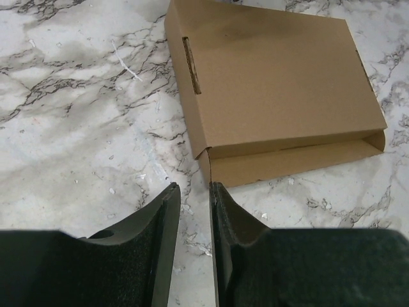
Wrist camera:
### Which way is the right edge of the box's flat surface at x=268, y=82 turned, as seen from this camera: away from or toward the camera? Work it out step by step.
Normal (right, down, forward): (0.34, -0.30, -0.89)
Result: away

